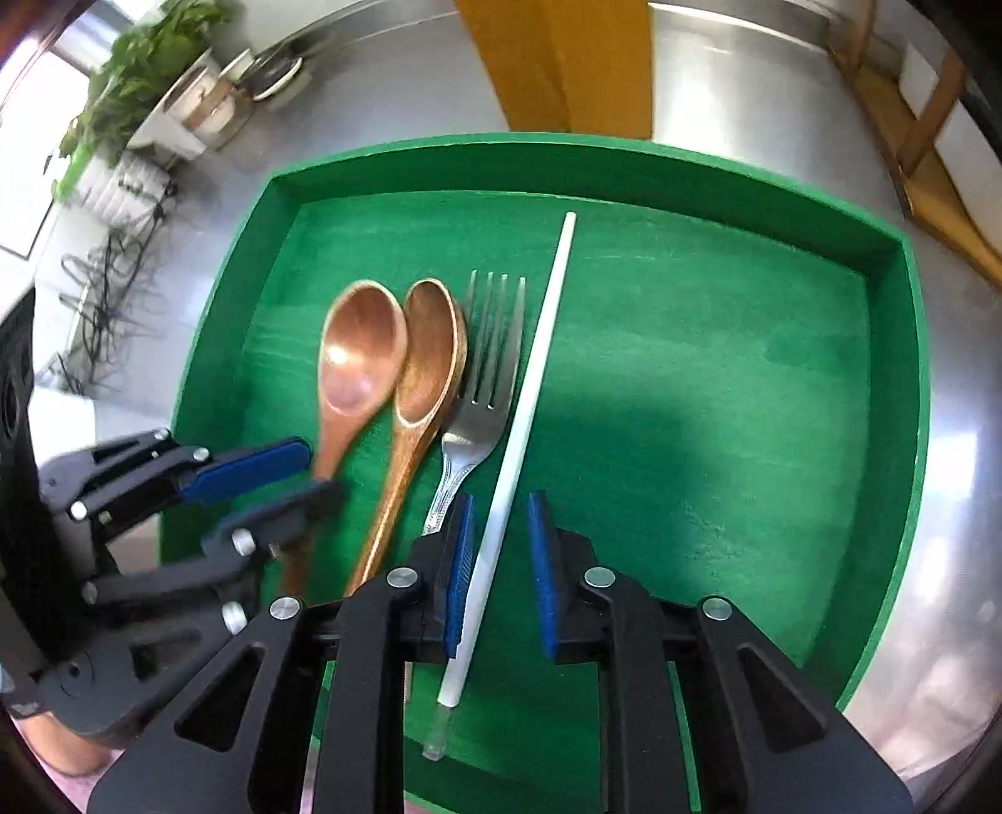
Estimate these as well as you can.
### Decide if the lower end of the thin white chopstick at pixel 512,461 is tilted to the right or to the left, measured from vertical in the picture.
Left.

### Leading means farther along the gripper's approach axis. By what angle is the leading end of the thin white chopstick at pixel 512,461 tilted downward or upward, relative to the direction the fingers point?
69° up.

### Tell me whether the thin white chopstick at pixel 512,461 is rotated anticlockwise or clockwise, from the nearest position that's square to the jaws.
Clockwise.

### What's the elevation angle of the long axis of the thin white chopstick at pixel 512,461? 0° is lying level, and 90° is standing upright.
1°.

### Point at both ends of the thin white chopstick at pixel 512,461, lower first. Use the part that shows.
448,707 and 571,211

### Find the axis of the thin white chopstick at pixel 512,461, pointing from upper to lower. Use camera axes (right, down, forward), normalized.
[-0.24, 0.96, -0.12]

